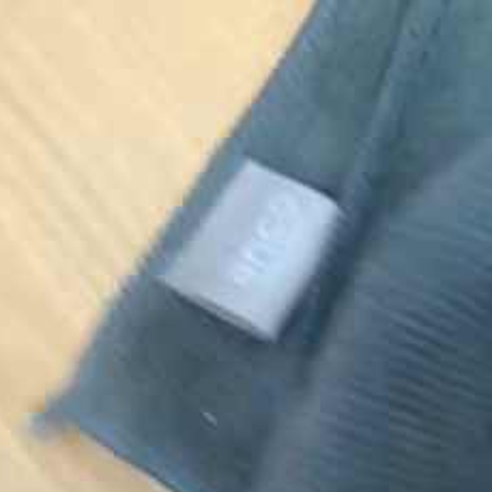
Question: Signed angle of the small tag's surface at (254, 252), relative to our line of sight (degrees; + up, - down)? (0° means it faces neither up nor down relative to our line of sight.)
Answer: 28

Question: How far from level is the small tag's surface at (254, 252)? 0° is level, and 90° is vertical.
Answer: 5°

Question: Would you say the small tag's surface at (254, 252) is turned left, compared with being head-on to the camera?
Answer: yes

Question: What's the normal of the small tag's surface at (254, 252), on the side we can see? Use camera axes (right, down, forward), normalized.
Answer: (-0.22, -0.47, -0.86)

